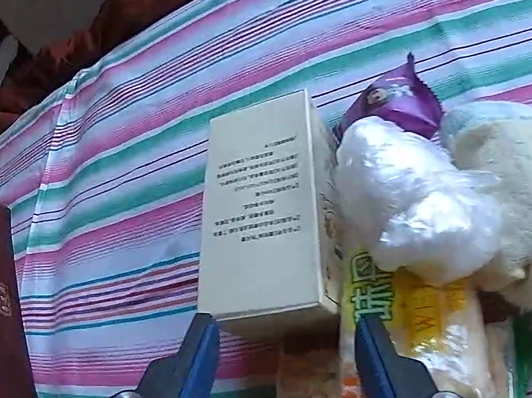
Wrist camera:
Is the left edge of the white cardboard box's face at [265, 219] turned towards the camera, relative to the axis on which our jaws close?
Nope
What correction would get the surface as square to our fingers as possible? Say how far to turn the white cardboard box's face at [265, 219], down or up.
Turn it down by 40 deg
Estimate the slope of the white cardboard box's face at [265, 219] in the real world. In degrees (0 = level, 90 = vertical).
2 deg
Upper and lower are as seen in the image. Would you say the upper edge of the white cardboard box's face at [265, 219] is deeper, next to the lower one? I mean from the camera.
Yep
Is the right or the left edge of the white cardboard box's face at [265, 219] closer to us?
Right
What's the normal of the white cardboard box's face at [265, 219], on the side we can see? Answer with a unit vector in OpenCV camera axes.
x=-0.42, y=-0.42, z=-0.80
